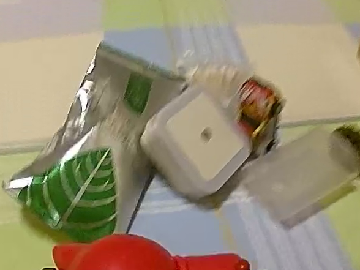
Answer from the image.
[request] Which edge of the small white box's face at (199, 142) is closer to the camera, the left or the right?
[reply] left
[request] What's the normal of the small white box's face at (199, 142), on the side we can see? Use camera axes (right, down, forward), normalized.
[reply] x=0.50, y=-0.34, z=-0.80
